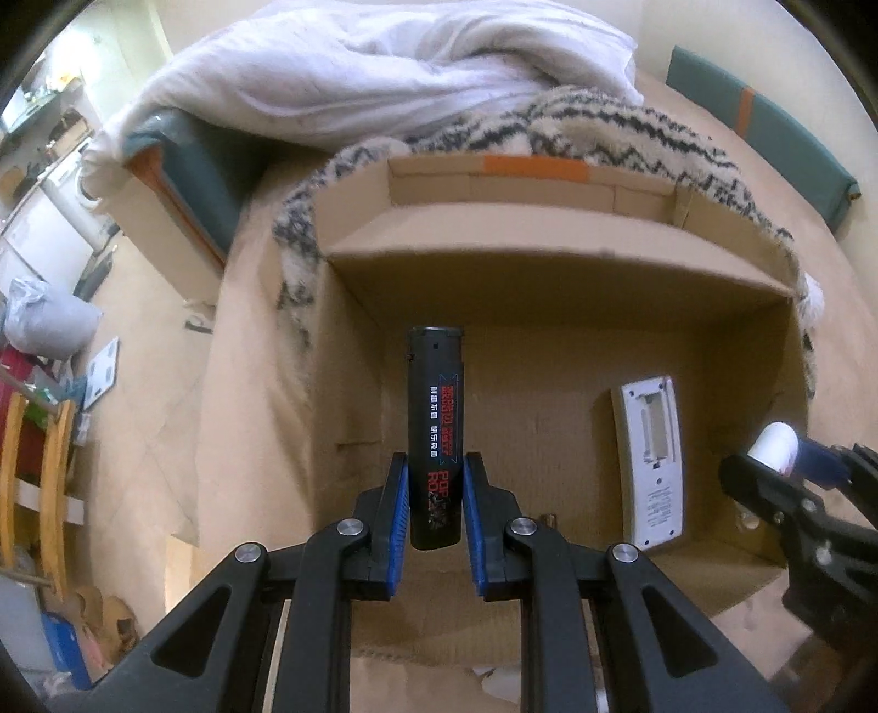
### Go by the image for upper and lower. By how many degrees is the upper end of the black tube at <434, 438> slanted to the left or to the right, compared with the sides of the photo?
1 deg left

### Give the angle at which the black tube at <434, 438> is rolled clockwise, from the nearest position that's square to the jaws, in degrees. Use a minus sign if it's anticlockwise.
-2

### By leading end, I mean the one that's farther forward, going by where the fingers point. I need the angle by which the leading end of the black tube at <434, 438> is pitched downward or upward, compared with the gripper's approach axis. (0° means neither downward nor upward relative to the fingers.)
72 deg up

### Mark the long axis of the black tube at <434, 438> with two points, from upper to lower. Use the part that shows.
<432, 326> and <437, 550>

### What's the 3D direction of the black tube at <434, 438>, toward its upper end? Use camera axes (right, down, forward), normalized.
(-0.02, -1.00, 0.10)

